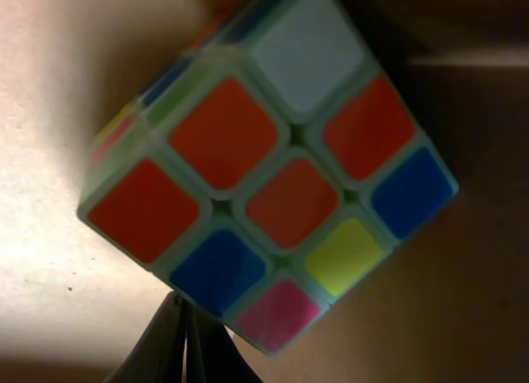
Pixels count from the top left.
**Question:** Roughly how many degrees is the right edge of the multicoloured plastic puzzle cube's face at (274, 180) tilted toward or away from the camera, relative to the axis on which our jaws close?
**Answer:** 4 deg away.

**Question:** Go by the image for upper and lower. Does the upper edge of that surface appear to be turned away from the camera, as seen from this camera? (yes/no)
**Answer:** No.

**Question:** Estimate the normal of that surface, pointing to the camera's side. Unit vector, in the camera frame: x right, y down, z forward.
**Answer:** (0.27, 0.31, -0.91)

